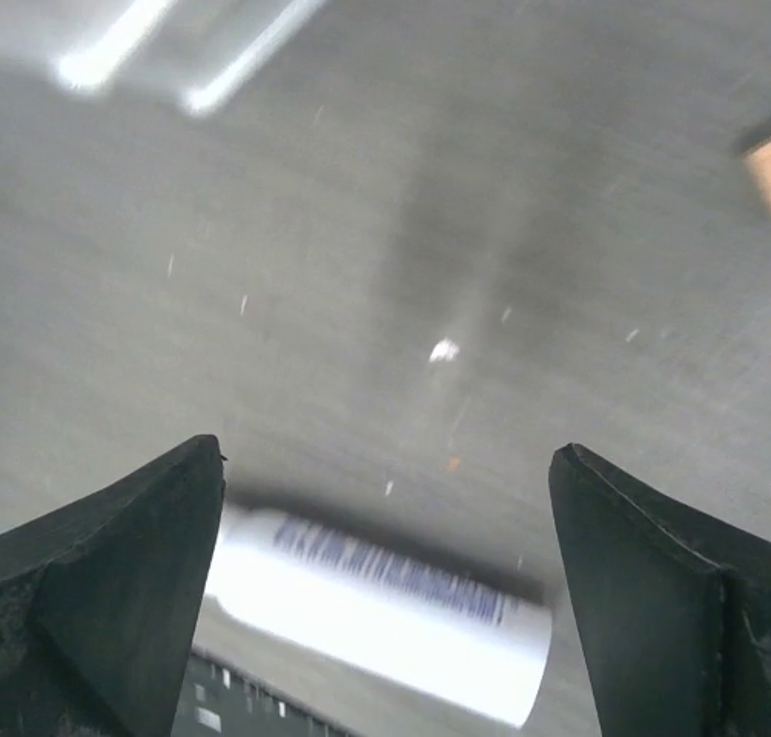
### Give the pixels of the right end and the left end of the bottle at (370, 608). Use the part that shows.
(540, 680) and (208, 539)

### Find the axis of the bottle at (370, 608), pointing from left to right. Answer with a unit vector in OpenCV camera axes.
[0.92, 0.33, -0.20]

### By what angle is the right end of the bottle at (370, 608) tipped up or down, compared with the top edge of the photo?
down by 23 degrees

